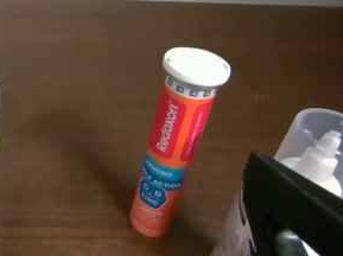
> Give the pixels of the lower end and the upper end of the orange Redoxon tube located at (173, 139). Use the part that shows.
(146, 235) and (198, 48)
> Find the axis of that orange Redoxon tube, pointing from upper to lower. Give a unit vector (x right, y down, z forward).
[-0.21, 0.72, 0.67]
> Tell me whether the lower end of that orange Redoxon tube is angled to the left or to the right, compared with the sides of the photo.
to the left
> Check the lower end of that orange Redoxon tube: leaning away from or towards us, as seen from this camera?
away from us
